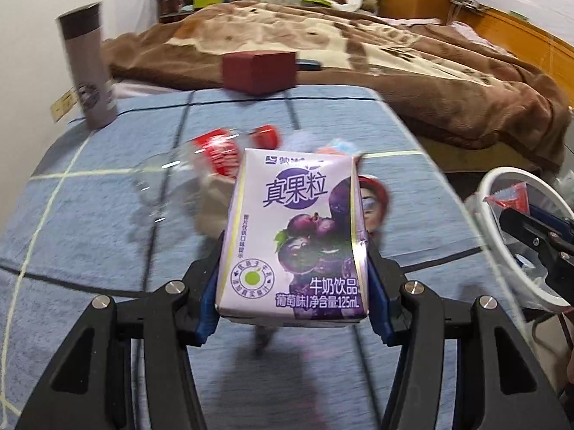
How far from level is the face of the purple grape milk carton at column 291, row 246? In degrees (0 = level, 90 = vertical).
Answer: 12°
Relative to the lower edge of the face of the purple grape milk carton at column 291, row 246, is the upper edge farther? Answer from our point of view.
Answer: yes
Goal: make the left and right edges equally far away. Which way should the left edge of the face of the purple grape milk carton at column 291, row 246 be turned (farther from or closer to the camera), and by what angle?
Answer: turn it 3° farther from the camera
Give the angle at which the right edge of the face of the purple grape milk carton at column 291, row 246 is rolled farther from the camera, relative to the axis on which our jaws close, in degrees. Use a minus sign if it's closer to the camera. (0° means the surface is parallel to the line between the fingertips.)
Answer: 2
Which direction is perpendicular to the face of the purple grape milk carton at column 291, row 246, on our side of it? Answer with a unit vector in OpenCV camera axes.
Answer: [0.03, -0.44, -0.90]
